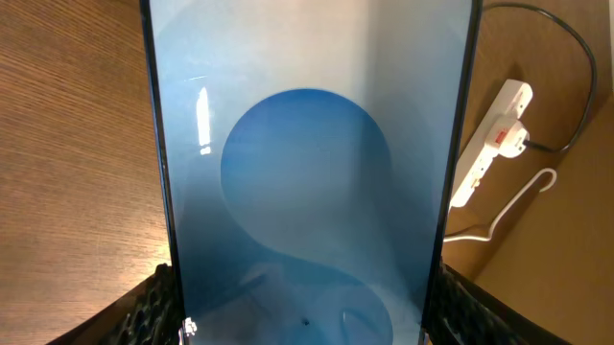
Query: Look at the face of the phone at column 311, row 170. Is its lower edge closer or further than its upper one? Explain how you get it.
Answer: Normal (right, down, forward): (0.08, 0.27, -0.96)
Result: Further
